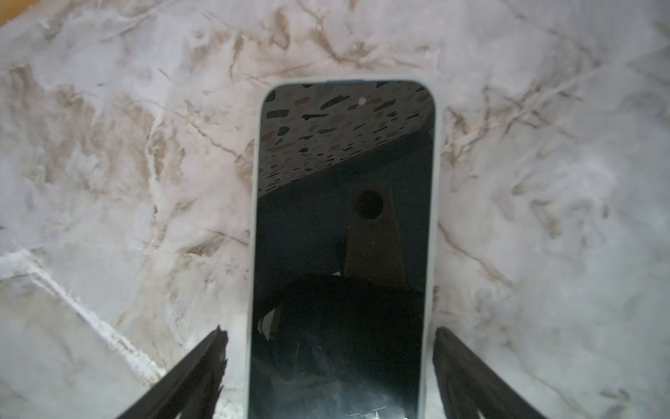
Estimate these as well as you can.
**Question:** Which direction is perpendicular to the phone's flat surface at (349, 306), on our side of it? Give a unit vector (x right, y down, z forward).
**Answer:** (-0.12, -0.03, -0.99)

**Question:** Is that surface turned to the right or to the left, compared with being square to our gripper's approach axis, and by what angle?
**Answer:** 10° left

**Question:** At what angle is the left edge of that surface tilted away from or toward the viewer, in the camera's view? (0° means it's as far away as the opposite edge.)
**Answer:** 4° away

